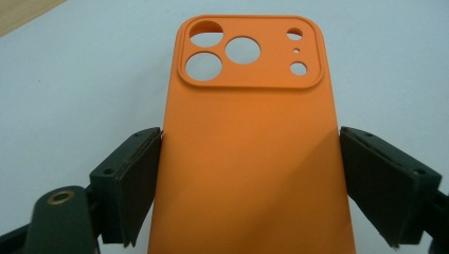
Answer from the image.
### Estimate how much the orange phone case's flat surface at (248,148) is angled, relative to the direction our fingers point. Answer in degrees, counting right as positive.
-1

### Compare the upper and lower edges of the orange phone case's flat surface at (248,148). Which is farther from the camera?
The upper edge.

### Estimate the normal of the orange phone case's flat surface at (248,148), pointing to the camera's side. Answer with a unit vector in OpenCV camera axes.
x=-0.01, y=-0.36, z=-0.93

